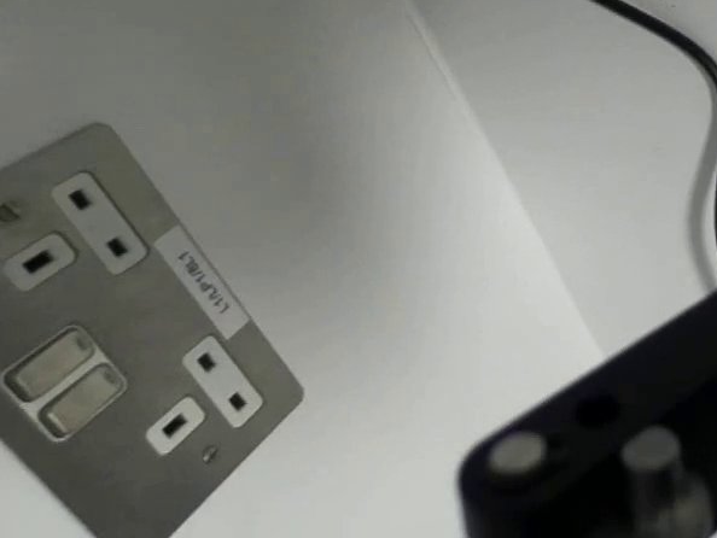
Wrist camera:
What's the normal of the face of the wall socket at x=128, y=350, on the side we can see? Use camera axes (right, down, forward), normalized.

(0.62, -0.04, -0.78)

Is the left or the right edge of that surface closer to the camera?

The left edge.

